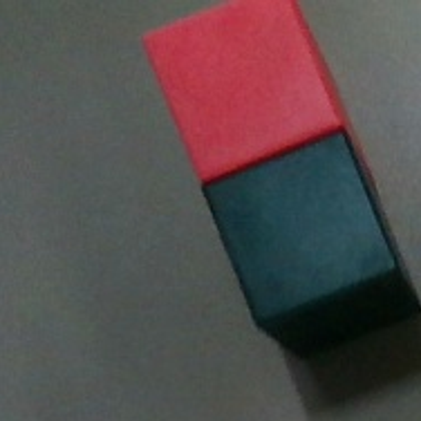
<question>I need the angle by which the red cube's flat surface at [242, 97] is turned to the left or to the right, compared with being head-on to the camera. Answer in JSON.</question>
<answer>{"direction": "left", "degrees": 21}</answer>
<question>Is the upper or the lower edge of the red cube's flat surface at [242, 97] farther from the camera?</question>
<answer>the upper edge</answer>
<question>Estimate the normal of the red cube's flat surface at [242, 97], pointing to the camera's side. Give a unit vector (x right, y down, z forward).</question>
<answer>[-0.36, -0.31, -0.88]</answer>
